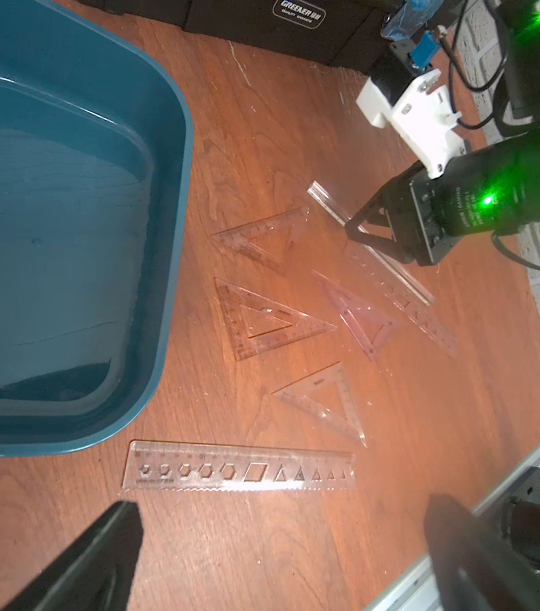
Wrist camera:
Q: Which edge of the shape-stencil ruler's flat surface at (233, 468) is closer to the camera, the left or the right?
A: the left edge
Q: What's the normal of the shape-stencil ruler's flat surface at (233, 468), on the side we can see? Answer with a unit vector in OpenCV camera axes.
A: [0.45, -0.19, -0.87]
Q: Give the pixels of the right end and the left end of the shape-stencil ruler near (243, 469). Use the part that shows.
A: (355, 472) and (124, 466)
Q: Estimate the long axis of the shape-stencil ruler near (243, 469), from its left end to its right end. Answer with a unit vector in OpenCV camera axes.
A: [0.88, 0.23, 0.41]
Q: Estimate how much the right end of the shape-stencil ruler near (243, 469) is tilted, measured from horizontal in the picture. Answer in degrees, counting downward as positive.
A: 1
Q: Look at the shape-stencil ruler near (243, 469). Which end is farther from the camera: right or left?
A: the right end
